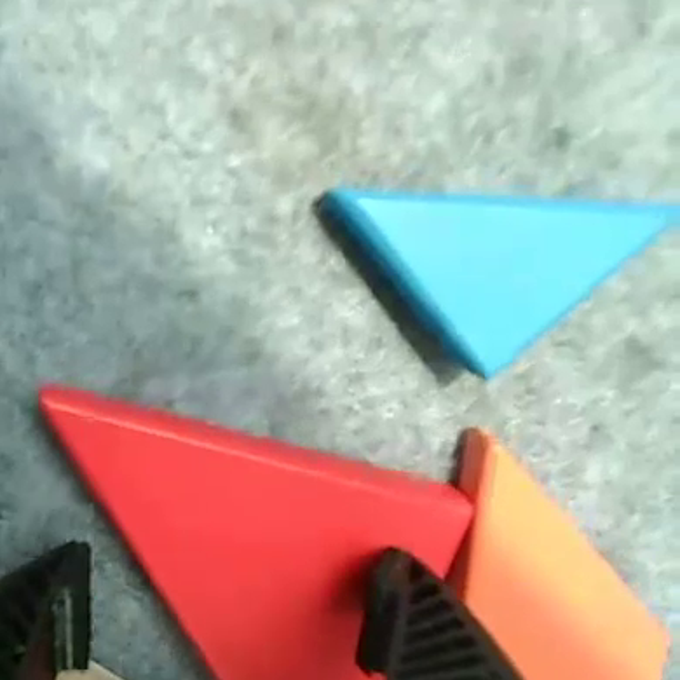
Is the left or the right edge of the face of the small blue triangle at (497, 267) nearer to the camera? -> the left edge
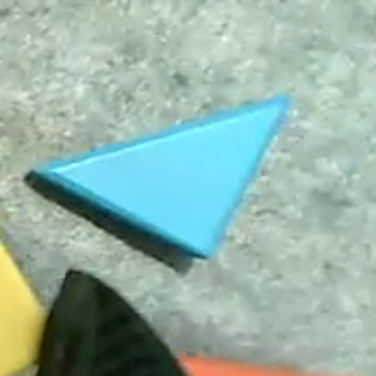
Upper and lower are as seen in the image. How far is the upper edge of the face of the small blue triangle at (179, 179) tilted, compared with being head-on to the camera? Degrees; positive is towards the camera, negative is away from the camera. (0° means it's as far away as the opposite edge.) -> -2
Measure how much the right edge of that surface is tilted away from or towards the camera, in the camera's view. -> away from the camera by 18°
